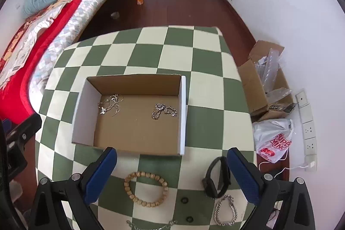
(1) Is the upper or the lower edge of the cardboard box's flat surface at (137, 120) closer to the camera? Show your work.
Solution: Normal (right, down, forward): x=0.02, y=-0.29, z=-0.96
Result: The lower edge.
